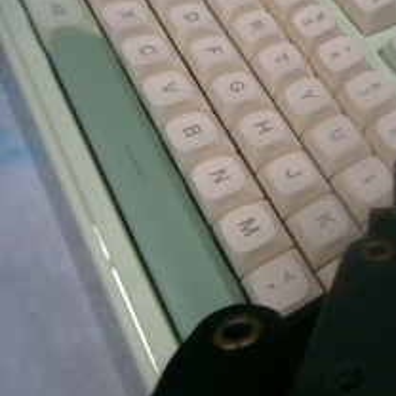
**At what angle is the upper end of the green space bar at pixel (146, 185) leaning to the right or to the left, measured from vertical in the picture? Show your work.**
Ends: upper (69, 29); lower (212, 321)
Result: left by 26°

